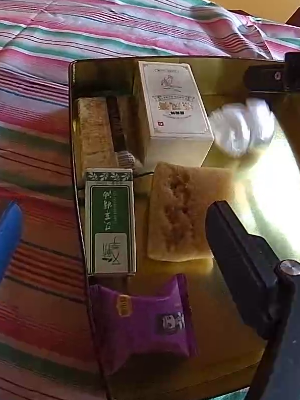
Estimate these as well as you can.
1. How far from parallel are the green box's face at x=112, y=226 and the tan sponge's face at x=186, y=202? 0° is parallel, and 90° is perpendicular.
7 degrees.
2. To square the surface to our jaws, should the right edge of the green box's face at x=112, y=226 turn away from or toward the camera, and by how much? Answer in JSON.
{"turn": "toward", "degrees": 2}
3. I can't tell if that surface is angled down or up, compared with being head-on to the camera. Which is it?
Up.
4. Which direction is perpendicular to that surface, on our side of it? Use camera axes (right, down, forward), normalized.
x=0.15, y=-0.28, z=-0.95
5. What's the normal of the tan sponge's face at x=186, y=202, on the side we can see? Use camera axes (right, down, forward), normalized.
x=0.05, y=-0.31, z=-0.95
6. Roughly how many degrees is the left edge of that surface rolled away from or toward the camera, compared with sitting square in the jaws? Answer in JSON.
{"direction": "away", "degrees": 4}
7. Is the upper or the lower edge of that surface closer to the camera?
Lower.
